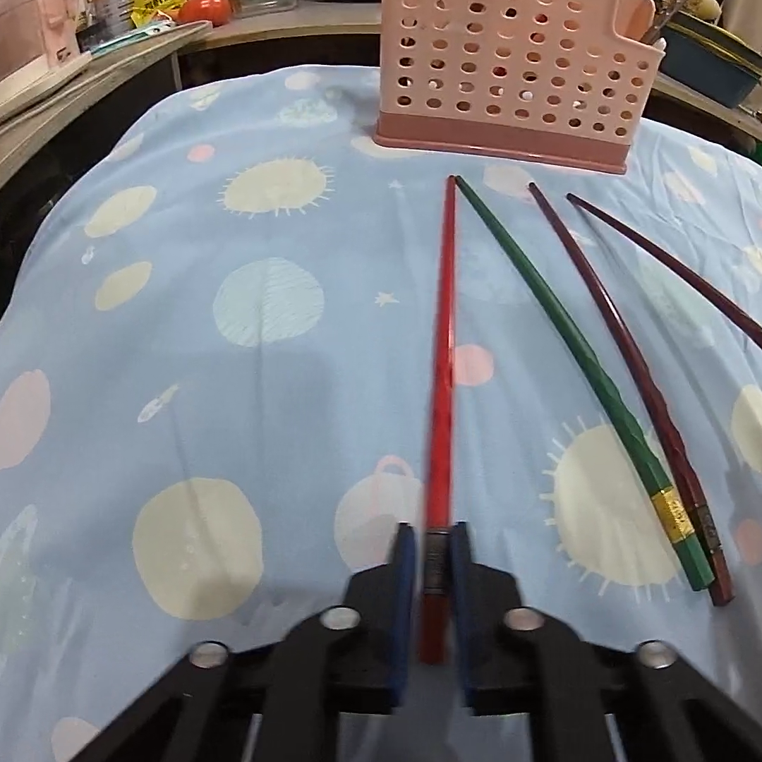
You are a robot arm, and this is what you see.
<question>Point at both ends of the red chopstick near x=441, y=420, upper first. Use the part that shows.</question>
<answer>x=450, y=175 and x=430, y=664</answer>
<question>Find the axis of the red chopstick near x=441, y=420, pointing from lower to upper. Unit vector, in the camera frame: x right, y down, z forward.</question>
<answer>[0.11, -0.82, 0.56]</answer>
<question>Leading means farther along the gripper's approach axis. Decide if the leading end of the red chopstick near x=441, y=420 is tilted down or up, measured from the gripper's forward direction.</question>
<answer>Up.</answer>
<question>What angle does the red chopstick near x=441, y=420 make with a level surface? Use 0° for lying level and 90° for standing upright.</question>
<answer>1 deg.</answer>
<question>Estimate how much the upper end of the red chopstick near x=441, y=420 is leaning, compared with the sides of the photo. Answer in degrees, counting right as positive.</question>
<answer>2</answer>
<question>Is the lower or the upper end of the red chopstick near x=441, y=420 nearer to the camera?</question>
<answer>Lower.</answer>
